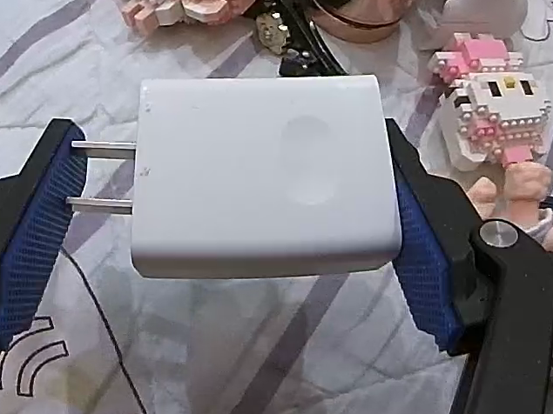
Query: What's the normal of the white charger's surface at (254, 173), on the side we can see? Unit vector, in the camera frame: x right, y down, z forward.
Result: x=0.09, y=-0.27, z=-0.96
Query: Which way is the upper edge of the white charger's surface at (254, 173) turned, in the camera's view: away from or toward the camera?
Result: away
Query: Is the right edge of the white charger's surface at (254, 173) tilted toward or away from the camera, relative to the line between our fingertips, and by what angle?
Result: toward by 1°
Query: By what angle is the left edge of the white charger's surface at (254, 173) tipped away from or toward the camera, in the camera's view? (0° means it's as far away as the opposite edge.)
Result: toward by 3°
